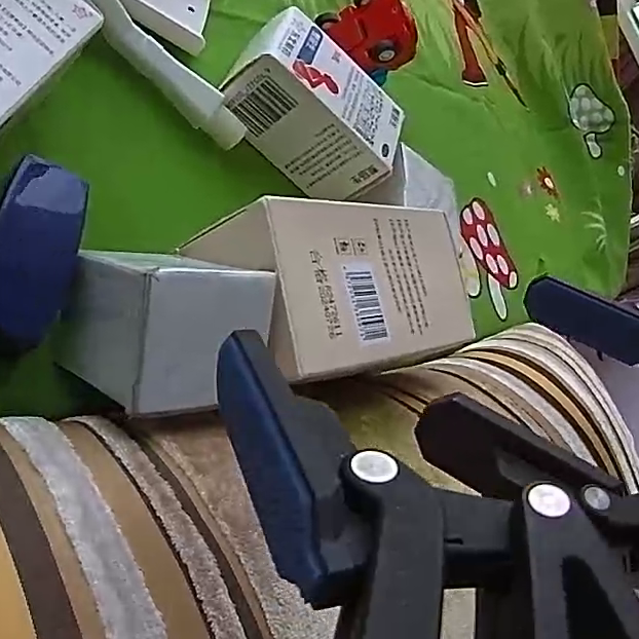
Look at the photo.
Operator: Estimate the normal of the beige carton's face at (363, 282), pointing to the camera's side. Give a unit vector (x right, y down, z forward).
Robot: x=0.72, y=-0.25, z=-0.65
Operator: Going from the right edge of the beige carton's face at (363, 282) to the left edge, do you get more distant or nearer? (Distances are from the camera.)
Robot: Nearer.
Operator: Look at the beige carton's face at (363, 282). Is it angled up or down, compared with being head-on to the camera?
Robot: Up.
